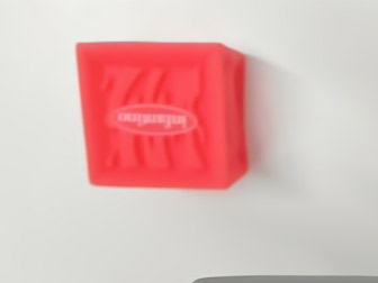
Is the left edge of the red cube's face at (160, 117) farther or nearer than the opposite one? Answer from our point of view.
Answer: Farther
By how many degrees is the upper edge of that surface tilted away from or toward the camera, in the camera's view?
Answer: 0 degrees
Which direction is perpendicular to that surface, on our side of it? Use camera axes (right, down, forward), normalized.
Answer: x=-0.26, y=0.04, z=-0.96
